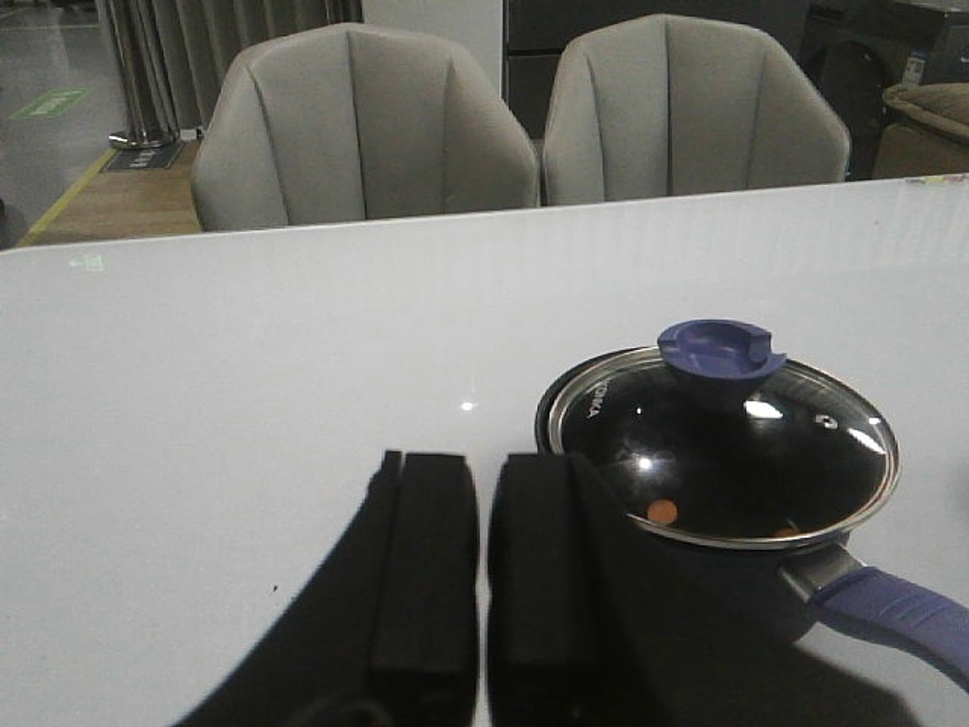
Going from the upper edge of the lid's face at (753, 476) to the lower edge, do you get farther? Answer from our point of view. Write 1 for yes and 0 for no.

0

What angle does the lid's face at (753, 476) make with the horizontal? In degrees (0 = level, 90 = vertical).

8 degrees

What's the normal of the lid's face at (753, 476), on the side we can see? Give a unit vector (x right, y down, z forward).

[-0.12, -0.78, -0.62]

